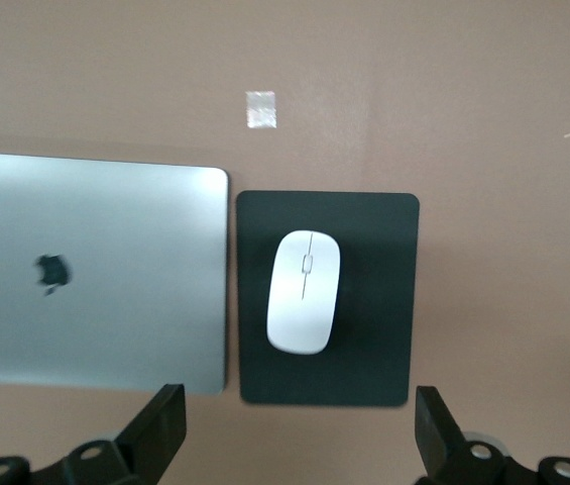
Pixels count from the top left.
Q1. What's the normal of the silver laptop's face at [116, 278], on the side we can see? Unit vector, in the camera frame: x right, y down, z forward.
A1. x=-0.10, y=0.16, z=-0.98

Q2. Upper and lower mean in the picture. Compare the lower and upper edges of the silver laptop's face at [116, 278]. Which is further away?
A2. Lower.

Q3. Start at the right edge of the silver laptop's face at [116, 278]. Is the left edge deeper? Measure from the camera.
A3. Yes.

